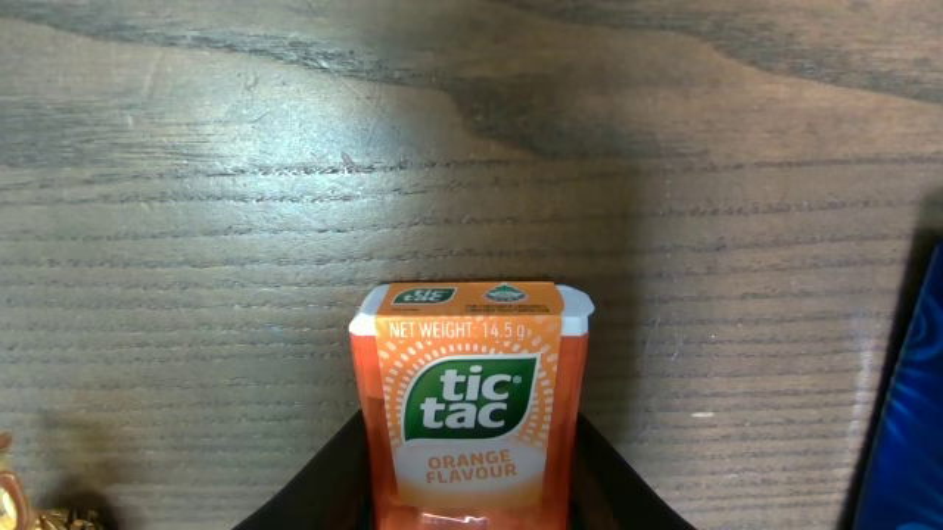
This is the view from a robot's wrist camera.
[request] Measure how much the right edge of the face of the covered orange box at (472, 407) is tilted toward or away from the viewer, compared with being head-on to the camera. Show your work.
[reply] Normal (right, down, forward): (0.02, 0.23, -0.97)
Result: Away by 1°.
